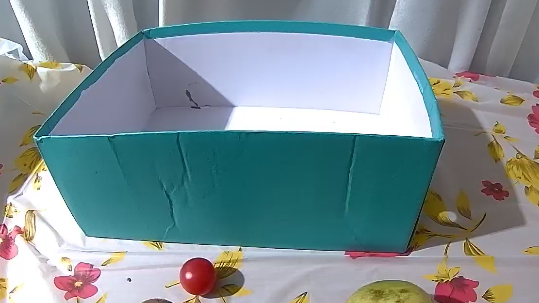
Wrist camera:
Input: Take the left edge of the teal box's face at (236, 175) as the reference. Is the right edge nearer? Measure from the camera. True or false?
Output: true
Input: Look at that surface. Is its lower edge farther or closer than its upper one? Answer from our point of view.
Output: farther
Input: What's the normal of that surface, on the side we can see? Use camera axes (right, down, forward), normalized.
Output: (-0.13, 0.61, -0.78)
